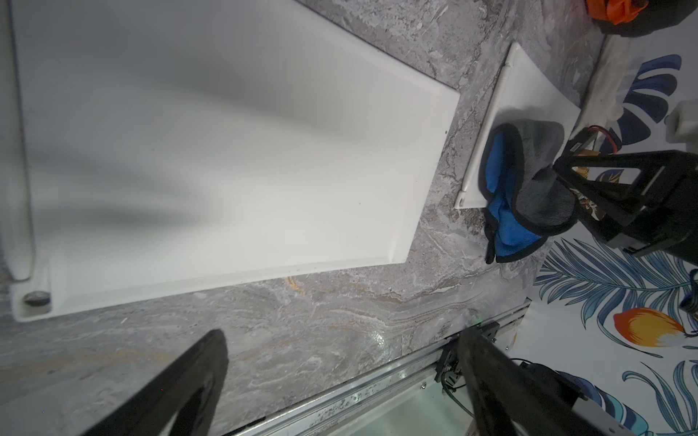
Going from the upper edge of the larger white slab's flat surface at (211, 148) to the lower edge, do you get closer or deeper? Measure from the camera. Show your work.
Normal (right, down, forward): [0.55, 0.39, -0.74]
Result: deeper
